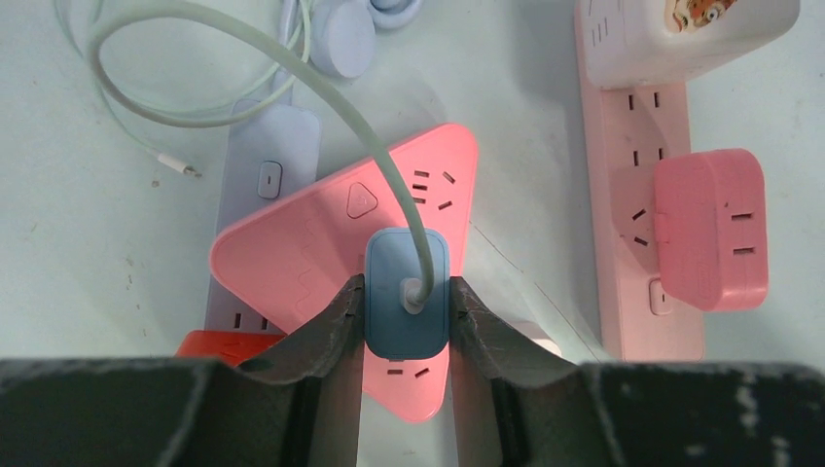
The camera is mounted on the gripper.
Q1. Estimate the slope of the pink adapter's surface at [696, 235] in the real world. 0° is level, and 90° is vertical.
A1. 83 deg

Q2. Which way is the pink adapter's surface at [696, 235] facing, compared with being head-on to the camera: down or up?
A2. Down

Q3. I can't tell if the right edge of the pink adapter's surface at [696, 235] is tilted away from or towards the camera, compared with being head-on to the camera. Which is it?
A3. Towards

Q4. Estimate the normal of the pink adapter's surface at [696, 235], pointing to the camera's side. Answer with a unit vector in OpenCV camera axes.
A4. [-0.99, 0.09, 0.13]

